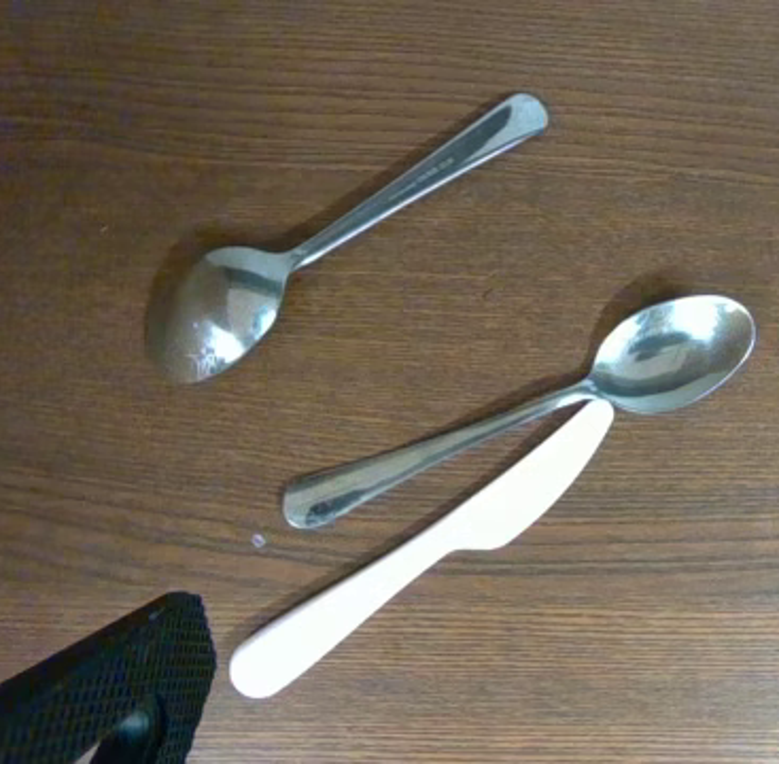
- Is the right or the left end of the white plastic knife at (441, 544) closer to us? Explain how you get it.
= Ends: right (623, 424); left (231, 682)
Axis, left to right (right, down, forward): (0.83, -0.54, -0.10)
Result: The right end
